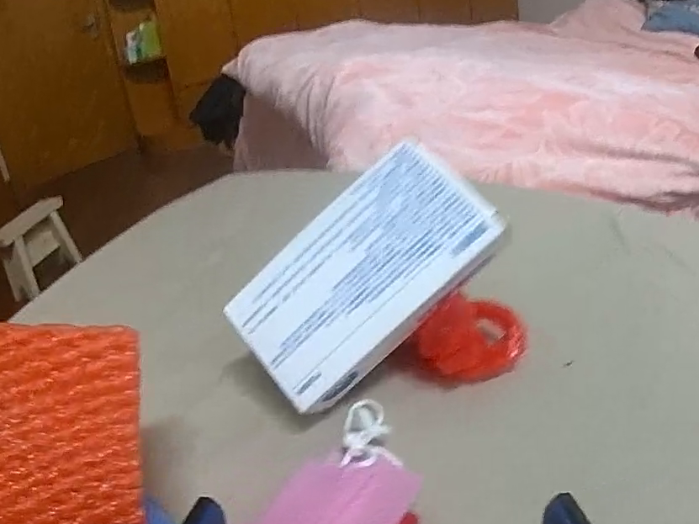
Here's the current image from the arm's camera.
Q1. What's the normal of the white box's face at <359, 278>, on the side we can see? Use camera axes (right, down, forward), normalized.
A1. x=-0.30, y=-0.23, z=-0.93

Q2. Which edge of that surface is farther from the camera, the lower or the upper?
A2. upper

